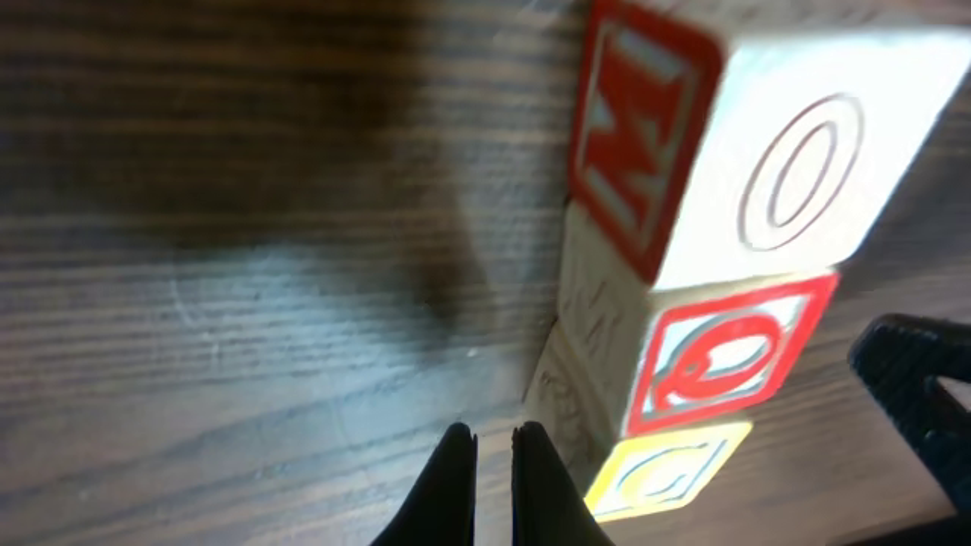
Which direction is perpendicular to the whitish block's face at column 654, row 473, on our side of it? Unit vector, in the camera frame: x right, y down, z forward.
(0.24, 0.60, -0.76)
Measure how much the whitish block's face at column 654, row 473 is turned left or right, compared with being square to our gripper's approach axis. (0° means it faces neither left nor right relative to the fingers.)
Right by 15°.
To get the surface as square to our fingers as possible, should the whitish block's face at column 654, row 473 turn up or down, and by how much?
Turn it up by 12°.
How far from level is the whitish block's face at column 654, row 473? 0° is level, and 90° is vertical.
1°.
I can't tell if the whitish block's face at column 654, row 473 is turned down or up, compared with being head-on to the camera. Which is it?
Down.
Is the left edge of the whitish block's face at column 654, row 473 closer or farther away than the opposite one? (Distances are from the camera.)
Closer.
